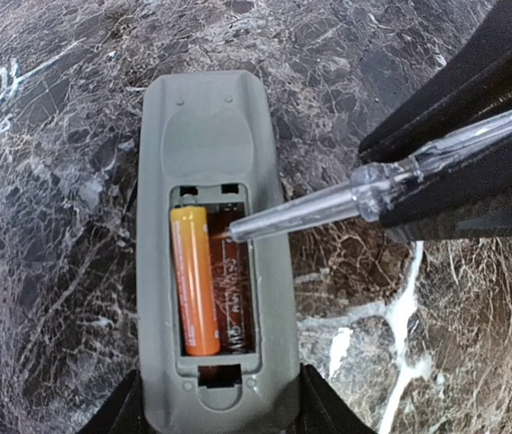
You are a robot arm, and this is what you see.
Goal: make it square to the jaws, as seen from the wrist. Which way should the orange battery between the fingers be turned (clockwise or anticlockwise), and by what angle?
Turn it 8 deg clockwise.
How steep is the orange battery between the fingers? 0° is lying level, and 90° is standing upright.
4 deg.
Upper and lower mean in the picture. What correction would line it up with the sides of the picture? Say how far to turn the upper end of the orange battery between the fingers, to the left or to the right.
Turn it 7 deg right.
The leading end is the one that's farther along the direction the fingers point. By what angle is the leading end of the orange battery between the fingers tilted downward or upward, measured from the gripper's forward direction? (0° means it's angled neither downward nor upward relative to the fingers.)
53 deg up.
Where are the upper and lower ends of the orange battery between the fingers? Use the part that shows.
(186, 206) and (204, 355)
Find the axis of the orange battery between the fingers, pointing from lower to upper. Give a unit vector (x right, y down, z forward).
x=-0.15, y=-0.97, z=0.21
